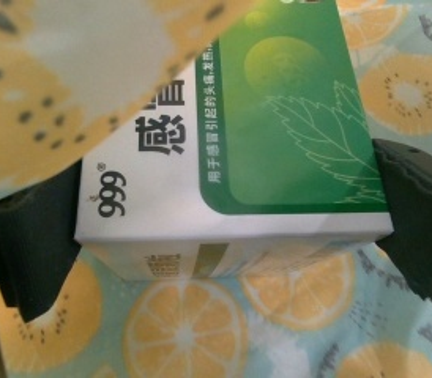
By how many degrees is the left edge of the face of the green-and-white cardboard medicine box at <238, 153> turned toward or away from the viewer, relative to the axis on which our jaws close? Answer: 4 deg toward the viewer
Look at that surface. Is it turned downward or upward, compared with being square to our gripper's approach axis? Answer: upward
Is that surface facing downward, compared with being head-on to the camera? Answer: no
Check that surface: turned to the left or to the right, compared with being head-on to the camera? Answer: to the right
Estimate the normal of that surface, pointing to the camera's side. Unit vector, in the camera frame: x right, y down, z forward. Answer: (0.10, -0.29, -0.95)
